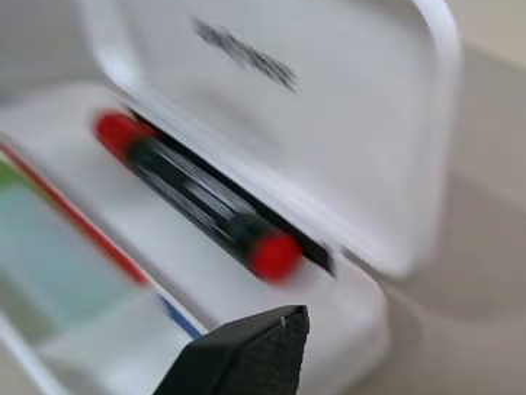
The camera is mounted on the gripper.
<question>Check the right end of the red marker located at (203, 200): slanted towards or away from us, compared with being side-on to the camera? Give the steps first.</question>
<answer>Ends: right (293, 272); left (99, 116)
Axis, left to right (right, down, forward): [0.57, 0.43, -0.70]
Result: Towards us</answer>
